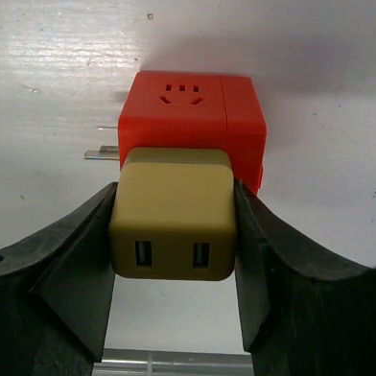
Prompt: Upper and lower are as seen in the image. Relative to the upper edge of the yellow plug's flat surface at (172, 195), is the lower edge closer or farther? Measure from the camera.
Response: Closer

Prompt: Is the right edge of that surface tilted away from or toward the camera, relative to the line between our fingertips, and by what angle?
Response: Away from the camera by 3 degrees

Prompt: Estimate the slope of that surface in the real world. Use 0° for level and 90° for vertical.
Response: 81 degrees

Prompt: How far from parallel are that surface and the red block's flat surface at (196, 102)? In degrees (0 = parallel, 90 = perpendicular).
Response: 9 degrees

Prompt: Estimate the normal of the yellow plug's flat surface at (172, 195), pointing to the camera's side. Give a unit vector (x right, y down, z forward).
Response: x=0.04, y=-0.67, z=-0.74

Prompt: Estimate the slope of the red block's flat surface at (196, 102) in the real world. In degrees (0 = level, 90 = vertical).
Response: 89 degrees

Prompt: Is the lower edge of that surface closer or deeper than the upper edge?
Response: Closer

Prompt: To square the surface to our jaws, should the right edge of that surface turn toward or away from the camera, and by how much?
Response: Turn it toward the camera by 3 degrees

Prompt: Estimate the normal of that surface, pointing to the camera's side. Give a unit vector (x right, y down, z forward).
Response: x=0.05, y=-0.78, z=-0.62

